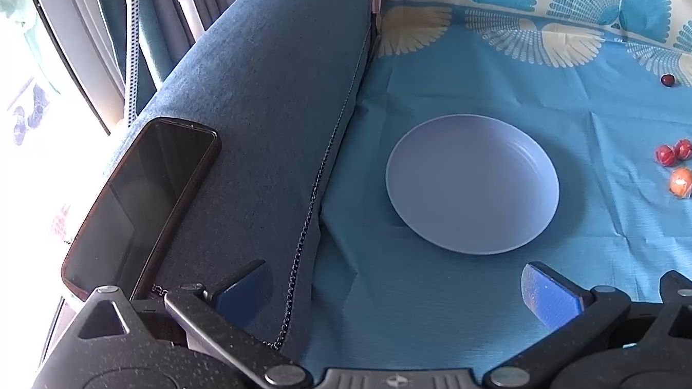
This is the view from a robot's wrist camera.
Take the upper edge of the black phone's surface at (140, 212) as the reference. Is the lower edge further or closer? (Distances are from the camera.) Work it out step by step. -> Normal (right, down, forward): [0.05, -0.54, -0.84]
Result: Closer.
